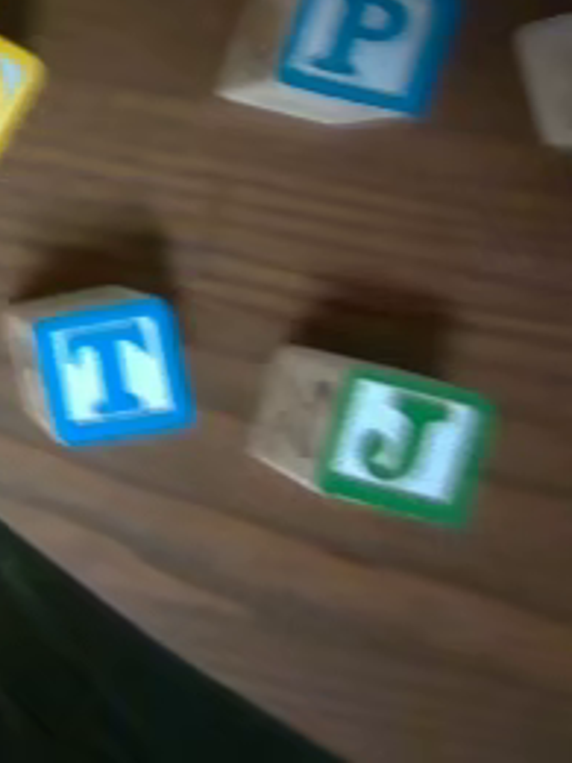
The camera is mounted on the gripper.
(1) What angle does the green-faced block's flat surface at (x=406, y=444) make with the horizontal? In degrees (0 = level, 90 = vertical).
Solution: 1 degree
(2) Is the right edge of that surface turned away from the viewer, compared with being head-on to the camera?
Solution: Yes
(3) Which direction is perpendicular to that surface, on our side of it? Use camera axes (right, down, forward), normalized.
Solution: x=0.39, y=0.15, z=-0.91
